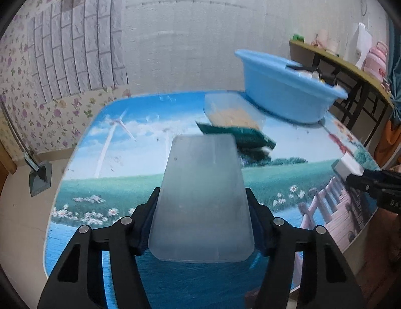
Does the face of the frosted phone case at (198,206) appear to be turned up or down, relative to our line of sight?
Up

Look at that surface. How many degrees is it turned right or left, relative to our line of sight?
Left by 3°

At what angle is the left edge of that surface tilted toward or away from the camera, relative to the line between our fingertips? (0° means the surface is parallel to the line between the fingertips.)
Away by 2°

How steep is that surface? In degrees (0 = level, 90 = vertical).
4°

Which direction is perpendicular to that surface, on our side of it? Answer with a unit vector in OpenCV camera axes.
(-0.03, -0.70, -0.72)

